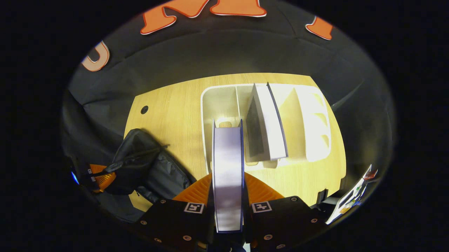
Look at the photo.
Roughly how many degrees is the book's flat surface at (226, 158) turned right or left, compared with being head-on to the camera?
0 deg.
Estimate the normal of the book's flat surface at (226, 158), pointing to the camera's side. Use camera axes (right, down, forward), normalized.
[-0.01, -0.31, -0.95]
